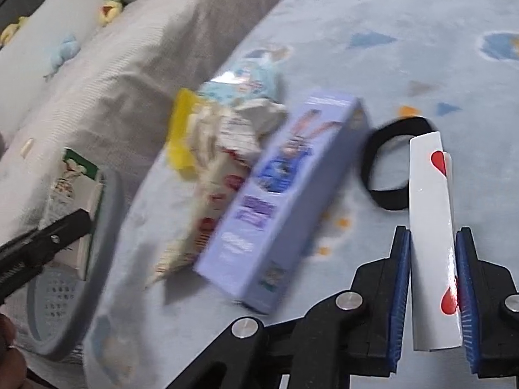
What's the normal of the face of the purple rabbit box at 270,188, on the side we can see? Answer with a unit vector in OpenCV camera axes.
(-0.52, -0.54, -0.67)
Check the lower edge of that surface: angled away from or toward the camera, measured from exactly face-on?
toward
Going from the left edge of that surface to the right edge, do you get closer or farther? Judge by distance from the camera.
closer
